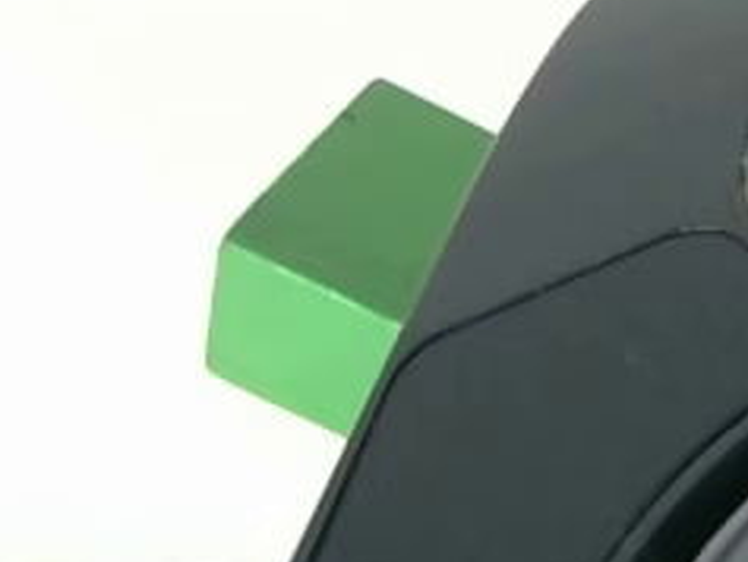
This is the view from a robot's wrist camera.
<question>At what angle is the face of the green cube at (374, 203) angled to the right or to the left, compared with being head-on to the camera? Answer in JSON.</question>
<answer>{"direction": "right", "degrees": 5}</answer>
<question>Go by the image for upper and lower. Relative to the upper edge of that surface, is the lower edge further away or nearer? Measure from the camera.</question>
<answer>nearer</answer>
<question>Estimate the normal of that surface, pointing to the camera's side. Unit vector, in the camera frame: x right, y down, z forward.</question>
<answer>[0.07, -0.55, -0.83]</answer>
